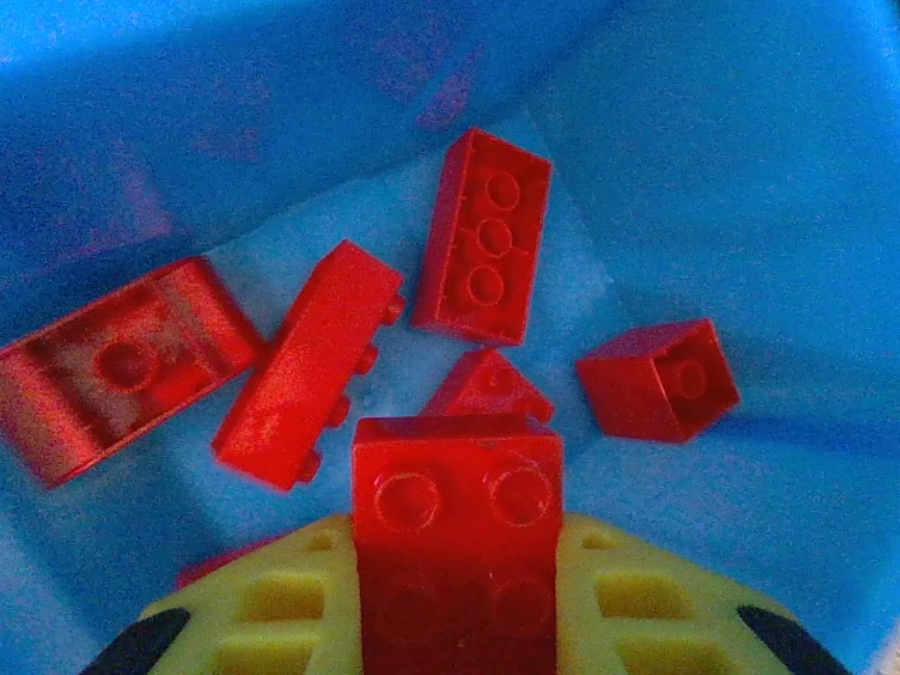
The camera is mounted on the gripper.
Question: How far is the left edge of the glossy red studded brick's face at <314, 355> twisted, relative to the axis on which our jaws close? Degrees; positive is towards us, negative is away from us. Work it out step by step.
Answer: Normal (right, down, forward): [0.44, -0.06, -0.90]
Line between the fingertips: [1.00, -0.01, -0.01]
Result: 27

